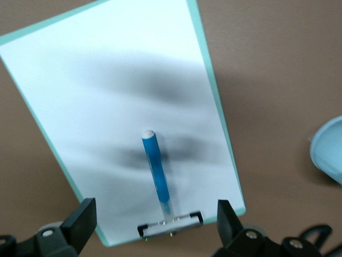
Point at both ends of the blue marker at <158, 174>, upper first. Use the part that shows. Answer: <147, 130> and <170, 221>
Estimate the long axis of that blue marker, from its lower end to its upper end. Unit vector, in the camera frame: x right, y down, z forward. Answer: (-0.18, -0.90, -0.39)
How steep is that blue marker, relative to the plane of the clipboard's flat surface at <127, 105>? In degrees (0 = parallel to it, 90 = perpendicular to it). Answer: 5 deg
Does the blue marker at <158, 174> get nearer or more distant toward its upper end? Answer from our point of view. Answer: Nearer
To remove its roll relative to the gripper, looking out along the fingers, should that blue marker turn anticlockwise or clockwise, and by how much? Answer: Turn it 10 deg clockwise
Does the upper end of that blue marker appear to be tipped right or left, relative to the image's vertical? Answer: Left
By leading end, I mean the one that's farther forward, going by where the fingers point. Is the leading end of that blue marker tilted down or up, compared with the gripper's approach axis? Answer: Down
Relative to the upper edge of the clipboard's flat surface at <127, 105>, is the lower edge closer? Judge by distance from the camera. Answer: No
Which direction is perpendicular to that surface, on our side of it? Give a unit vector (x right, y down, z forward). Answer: (-0.01, 0.31, -0.95)
